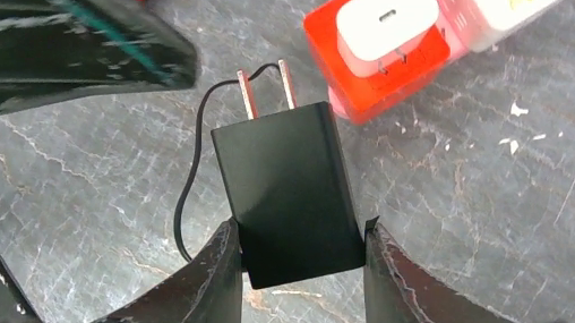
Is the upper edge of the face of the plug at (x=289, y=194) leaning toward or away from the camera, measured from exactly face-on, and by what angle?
5 deg toward

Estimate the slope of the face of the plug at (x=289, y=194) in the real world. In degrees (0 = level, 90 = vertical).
15 deg

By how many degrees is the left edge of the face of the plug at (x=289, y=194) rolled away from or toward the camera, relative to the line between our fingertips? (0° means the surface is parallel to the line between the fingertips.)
4 deg away

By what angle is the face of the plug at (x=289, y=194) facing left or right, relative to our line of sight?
7 deg left

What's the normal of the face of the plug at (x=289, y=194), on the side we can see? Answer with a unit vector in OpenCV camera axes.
[-0.13, 0.02, -0.99]

